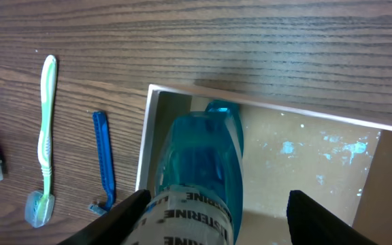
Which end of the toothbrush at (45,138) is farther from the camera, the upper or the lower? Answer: the lower end
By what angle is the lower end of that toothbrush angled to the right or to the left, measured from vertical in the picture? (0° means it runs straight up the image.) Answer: to the left by 3°
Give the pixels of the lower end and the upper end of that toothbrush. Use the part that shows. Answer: (41,226) and (50,55)
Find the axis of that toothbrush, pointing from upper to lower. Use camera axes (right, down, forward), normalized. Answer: [-0.14, 0.98, 0.15]
